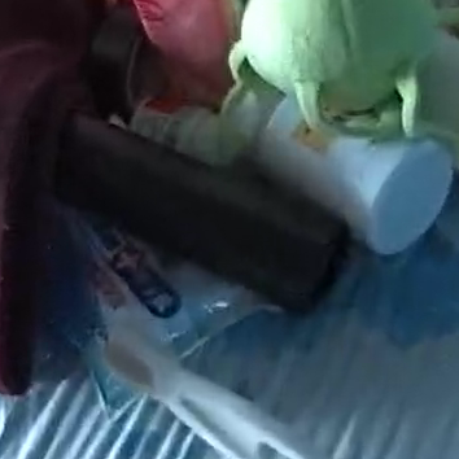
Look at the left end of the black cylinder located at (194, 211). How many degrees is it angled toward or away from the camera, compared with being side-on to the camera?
21° away
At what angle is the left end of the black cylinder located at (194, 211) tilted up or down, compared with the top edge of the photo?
25° up
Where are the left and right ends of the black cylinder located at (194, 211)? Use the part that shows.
(55, 145) and (334, 277)
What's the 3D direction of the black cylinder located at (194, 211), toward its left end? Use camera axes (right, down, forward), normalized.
[-0.86, -0.41, 0.30]
